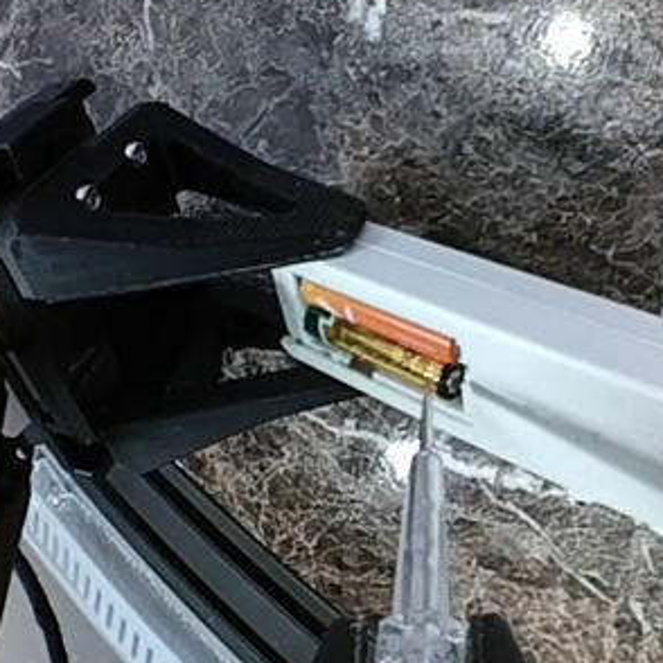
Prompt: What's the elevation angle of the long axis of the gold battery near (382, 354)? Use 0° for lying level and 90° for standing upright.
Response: 5°

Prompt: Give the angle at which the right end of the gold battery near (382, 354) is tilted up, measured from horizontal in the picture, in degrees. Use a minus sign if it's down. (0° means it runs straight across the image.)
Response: -24

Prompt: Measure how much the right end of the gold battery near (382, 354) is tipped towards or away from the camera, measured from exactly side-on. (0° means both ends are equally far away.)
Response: 38° towards

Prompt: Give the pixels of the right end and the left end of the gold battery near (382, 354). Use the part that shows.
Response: (460, 389) and (304, 318)

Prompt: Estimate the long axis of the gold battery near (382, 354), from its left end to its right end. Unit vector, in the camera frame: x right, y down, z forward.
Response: [0.68, 0.31, -0.66]

